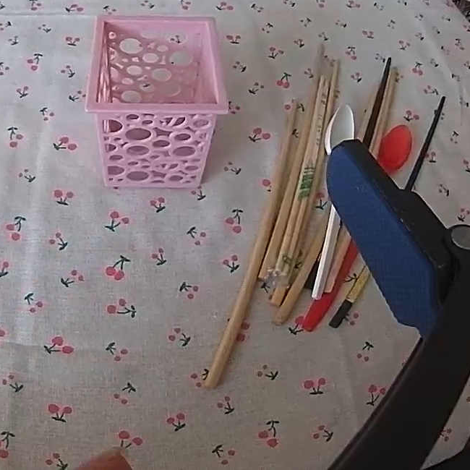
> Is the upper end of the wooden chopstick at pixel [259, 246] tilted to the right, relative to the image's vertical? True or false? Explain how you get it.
Ends: upper [296, 99]; lower [208, 387]
Result: True.
